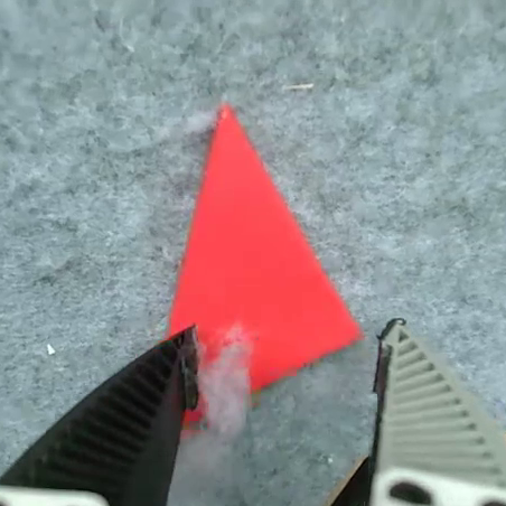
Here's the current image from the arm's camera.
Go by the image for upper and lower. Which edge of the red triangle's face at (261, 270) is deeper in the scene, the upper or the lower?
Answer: Lower.
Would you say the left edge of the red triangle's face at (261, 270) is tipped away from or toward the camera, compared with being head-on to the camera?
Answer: Toward.
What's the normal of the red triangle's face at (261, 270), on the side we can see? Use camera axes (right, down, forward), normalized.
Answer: x=0.15, y=0.42, z=-0.89
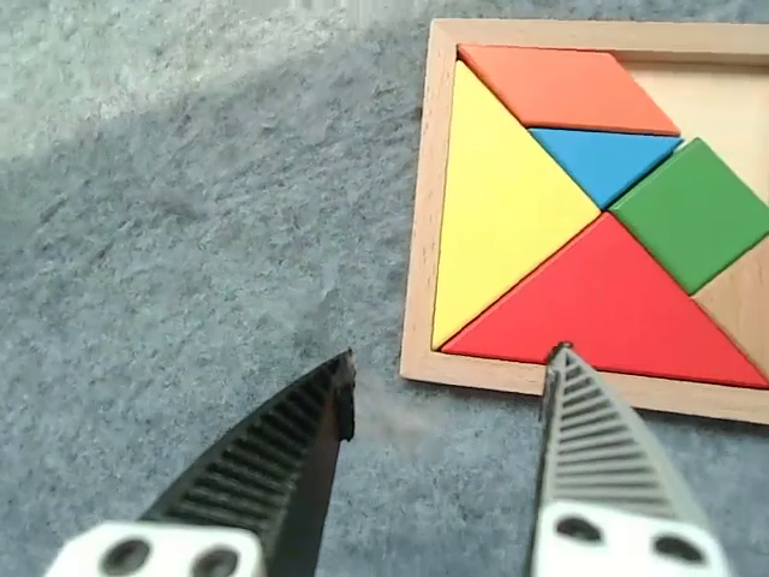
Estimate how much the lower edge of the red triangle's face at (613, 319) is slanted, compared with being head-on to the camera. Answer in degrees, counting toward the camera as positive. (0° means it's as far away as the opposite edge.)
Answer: 1
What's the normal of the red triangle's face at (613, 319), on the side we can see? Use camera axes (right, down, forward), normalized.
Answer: x=-0.12, y=-0.07, z=-0.99
